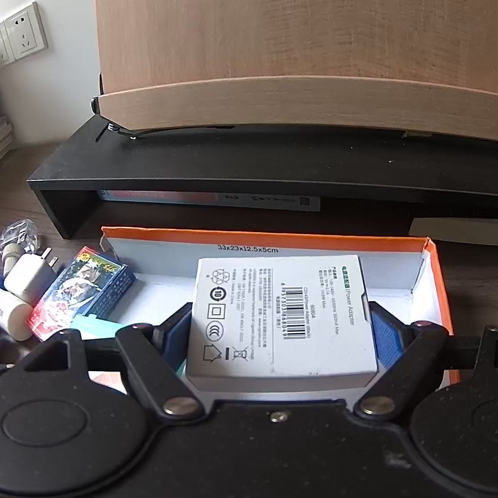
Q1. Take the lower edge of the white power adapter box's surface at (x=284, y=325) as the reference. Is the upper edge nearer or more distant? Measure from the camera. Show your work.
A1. Normal (right, down, forward): x=-0.09, y=-0.61, z=-0.79
Result: more distant

